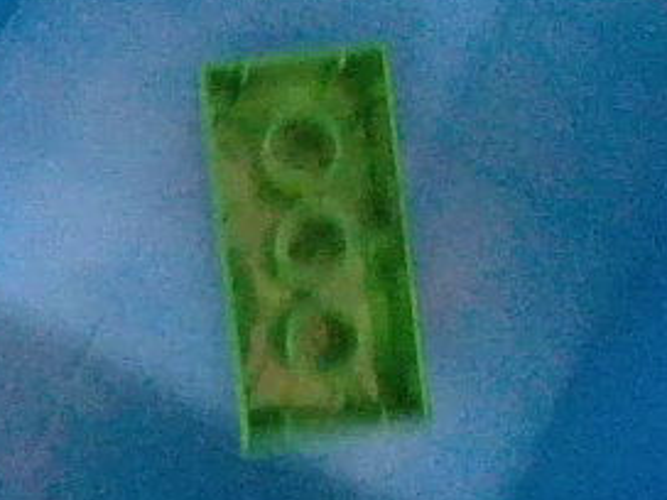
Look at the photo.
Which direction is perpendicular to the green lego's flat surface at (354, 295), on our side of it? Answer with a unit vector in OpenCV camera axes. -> x=0.13, y=-0.04, z=-0.99
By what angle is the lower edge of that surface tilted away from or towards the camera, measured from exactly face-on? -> 0 degrees
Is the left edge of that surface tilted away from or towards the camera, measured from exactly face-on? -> towards
